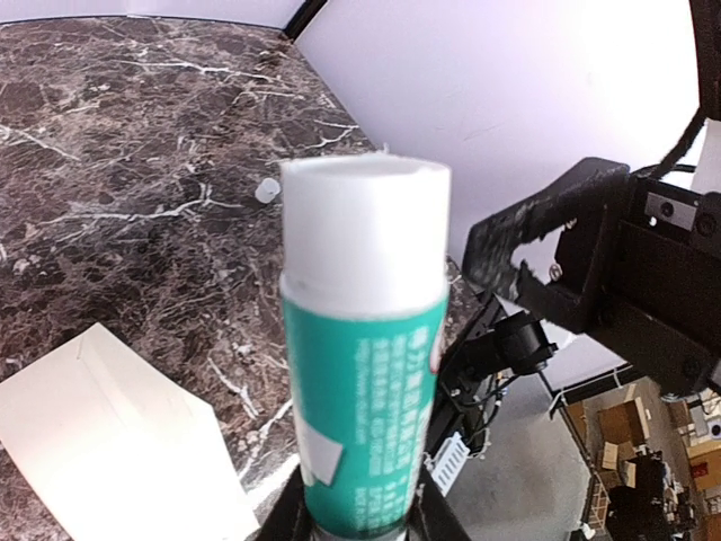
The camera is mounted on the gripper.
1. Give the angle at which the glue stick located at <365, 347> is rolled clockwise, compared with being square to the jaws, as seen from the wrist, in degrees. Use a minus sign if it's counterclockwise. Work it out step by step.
Ends: upper <372, 153>; lower <355, 540>
Axis, lower to upper (right, down, forward): [0.03, -0.94, -0.34]
Fingers: [-0.02, -0.40, 0.92]
Result: 2
